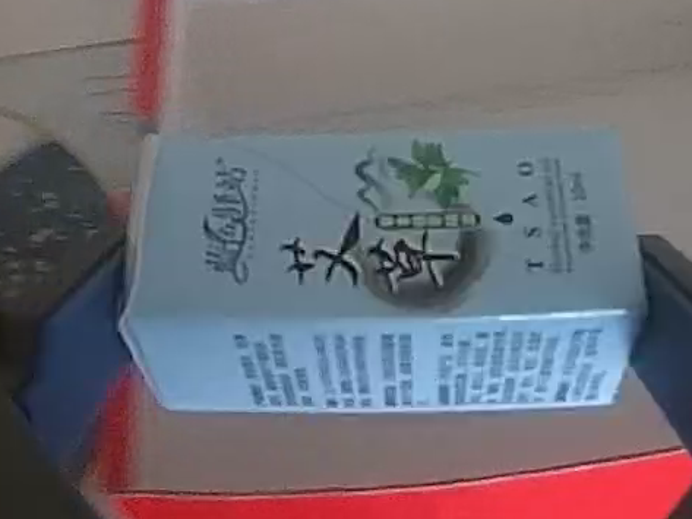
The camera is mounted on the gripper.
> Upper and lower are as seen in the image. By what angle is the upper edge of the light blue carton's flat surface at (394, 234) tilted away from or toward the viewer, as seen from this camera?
30 degrees away
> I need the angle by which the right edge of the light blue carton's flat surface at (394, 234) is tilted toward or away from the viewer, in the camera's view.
1 degree toward
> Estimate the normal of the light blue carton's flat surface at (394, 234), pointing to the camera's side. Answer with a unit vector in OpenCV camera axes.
[-0.05, -0.47, -0.88]
